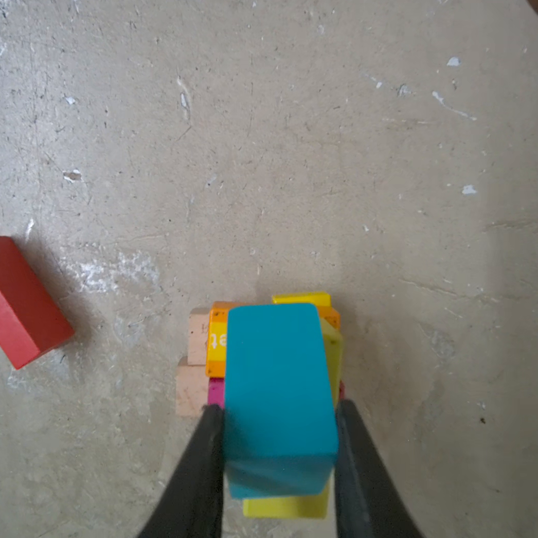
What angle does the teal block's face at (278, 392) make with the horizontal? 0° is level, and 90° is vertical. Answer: 42 degrees.
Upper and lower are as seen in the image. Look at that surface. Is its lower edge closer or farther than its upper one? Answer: Closer.
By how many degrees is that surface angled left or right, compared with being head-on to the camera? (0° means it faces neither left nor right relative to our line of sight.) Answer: Left by 1 degree.
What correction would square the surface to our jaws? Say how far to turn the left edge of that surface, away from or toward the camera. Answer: Turn it toward the camera by 2 degrees.
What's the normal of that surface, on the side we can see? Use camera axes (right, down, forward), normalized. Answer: x=-0.03, y=-0.59, z=-0.81
